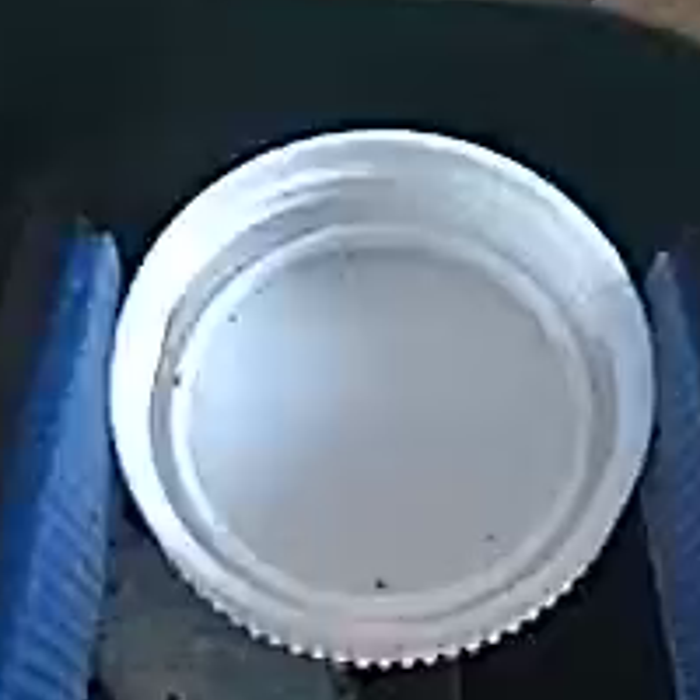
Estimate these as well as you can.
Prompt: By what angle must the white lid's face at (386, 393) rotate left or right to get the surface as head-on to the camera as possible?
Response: Turn it 1° left

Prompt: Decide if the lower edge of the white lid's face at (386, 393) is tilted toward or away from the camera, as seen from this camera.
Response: Toward

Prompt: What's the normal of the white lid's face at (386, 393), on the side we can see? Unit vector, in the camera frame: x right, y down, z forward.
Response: [0.00, -0.24, -0.97]

